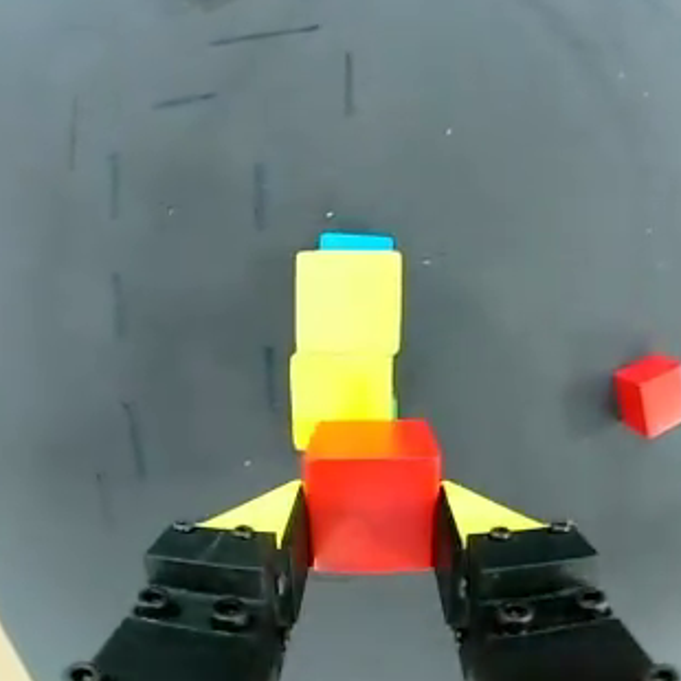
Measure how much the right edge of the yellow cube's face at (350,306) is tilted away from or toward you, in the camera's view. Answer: toward me by 3 degrees
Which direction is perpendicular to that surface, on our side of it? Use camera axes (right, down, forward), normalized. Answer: x=-0.08, y=0.14, z=-0.99
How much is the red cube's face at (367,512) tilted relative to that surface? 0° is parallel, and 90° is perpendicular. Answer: 1 degree
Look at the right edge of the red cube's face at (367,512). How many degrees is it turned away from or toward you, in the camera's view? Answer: toward me by 1 degree
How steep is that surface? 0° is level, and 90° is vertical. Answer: 1 degree
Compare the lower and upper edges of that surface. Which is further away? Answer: the lower edge
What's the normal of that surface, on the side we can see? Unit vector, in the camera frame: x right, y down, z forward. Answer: x=-0.08, y=0.11, z=-0.99
